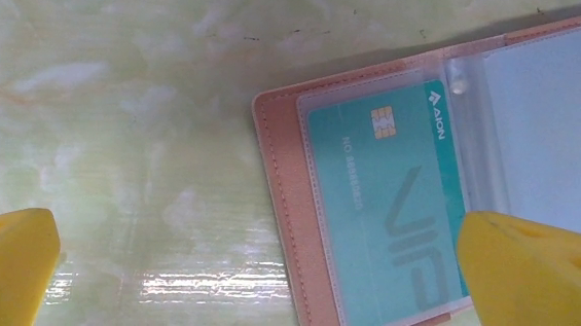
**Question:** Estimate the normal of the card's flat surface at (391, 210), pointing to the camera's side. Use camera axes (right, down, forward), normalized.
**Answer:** (0.17, 0.24, -0.95)

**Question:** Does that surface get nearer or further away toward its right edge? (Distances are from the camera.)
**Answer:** further away

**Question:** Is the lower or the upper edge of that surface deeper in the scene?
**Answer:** the lower edge

